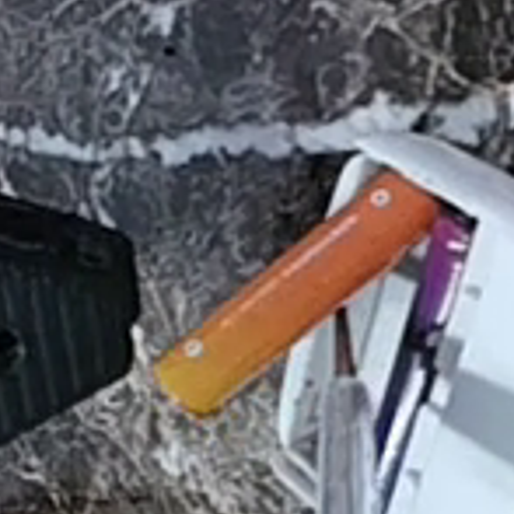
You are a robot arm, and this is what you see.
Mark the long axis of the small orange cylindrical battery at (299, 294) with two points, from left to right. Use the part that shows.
(173, 399) and (425, 189)
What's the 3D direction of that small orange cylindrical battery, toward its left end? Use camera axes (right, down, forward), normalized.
x=-0.76, y=0.64, z=0.15
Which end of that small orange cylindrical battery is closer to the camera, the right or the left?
right
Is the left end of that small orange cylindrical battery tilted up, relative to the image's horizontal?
nope
